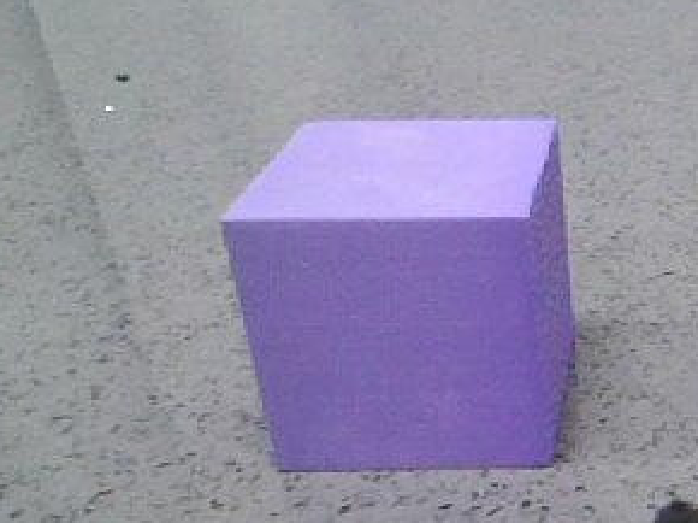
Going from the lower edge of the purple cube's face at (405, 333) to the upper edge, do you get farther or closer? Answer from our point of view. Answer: Closer
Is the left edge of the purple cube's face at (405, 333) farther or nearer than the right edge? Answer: Farther
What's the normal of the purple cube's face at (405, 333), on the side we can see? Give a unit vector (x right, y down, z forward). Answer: [-0.25, 0.40, -0.88]
